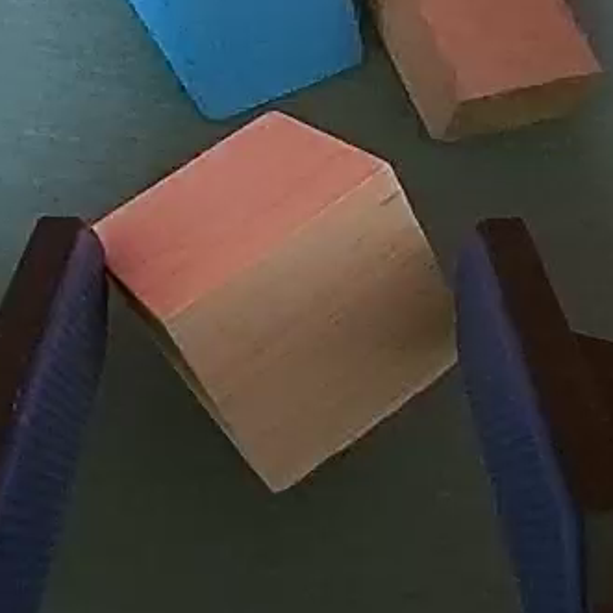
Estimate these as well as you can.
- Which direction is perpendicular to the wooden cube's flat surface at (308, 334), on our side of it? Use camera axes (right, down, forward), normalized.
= (0.43, 0.41, -0.80)
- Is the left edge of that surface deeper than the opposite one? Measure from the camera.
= no
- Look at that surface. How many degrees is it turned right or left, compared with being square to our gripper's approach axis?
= 24° right
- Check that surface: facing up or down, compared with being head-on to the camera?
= down
